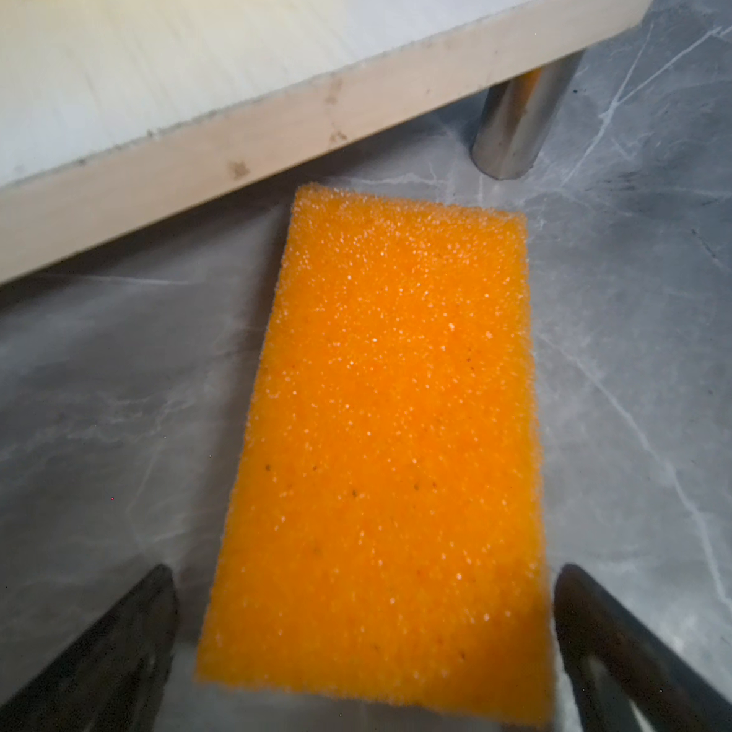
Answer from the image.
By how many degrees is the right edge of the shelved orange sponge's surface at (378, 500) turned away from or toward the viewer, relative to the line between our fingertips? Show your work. Normal (right, down, forward): x=0.04, y=-0.38, z=-0.92
Line between the fingertips: x=1.00, y=0.00, z=0.01
Result: 2 degrees away
